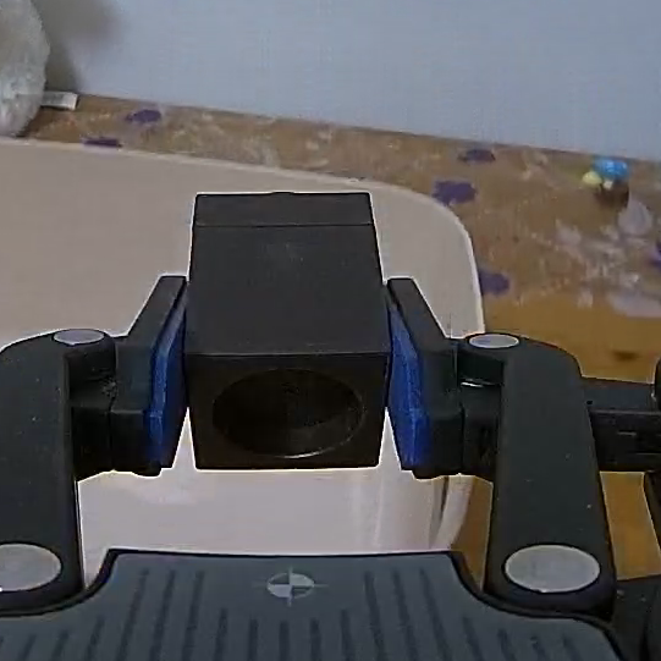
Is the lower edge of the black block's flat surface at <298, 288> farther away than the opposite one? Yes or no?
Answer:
no
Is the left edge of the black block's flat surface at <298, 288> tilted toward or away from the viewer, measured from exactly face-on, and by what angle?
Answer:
toward by 1°
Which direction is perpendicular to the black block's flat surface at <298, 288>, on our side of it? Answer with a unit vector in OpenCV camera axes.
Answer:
(0.03, -0.63, -0.77)
